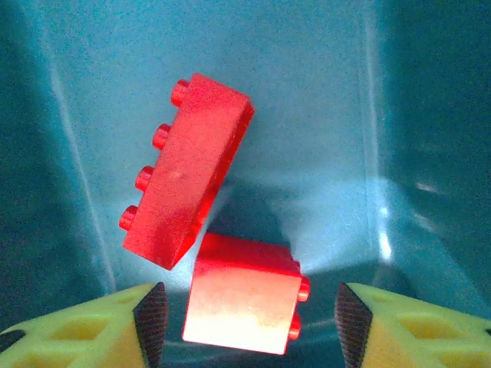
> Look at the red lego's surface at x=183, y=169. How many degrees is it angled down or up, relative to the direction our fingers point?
16 degrees up
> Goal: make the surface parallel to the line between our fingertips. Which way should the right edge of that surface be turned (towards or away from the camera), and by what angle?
0 degrees
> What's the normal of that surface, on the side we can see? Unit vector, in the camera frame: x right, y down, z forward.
x=-0.01, y=0.17, z=-0.99
